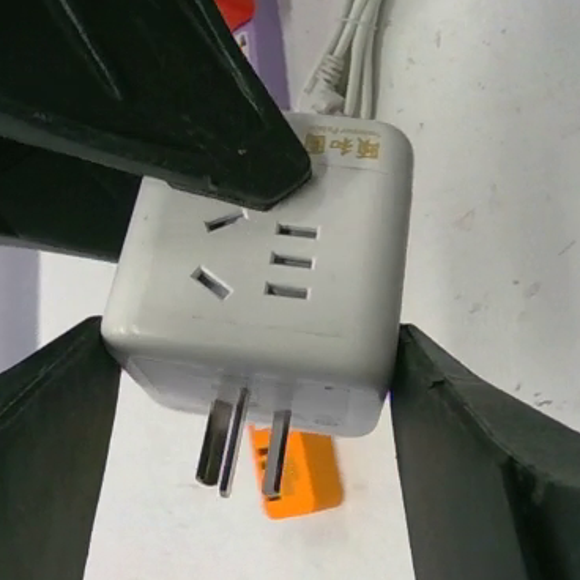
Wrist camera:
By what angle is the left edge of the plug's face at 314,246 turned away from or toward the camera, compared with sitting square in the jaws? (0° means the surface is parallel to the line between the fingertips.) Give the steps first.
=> Normal (right, down, forward): [-0.03, -0.40, -0.92]
Line between the fingertips: [1.00, 0.01, 0.01]
Result: Away from the camera by 2°
